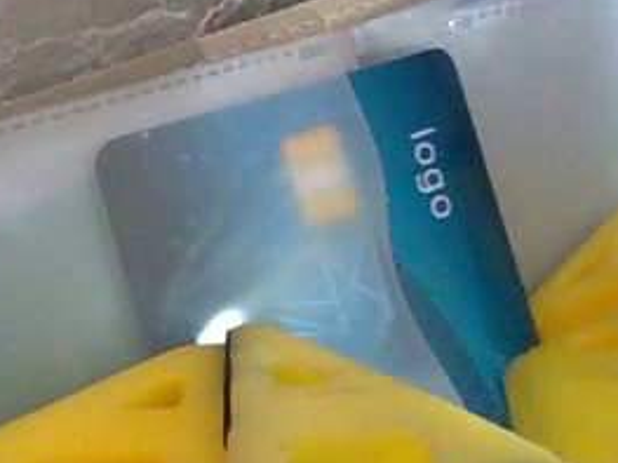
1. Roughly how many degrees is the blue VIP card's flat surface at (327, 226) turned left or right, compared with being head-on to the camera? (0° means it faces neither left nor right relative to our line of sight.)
28° right
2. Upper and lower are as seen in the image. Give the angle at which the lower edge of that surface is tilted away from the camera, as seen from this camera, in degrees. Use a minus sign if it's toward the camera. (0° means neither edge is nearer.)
-1
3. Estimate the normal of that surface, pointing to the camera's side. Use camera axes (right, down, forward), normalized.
x=0.45, y=-0.01, z=-0.89
